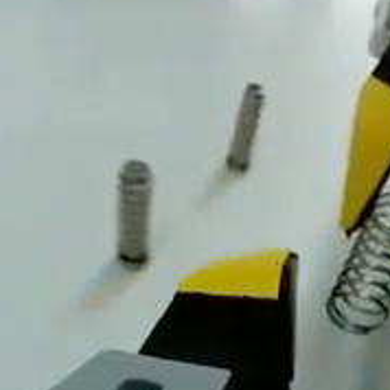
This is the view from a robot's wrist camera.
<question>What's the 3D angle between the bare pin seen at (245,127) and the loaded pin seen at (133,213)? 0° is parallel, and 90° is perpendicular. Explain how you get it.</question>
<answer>Ends: upper (257,83); lower (234,171)
Axis, lower to upper (right, down, forward): [0.15, -0.73, -0.67]
Other ends: upper (136,160); lower (133,265)
Other axis, lower to upper: [0.13, -0.72, -0.68]
Result: 1 degree</answer>
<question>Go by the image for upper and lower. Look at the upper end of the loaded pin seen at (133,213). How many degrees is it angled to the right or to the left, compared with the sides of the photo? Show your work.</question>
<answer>Ends: upper (136,160); lower (133,265)
Result: right by 1 degree</answer>
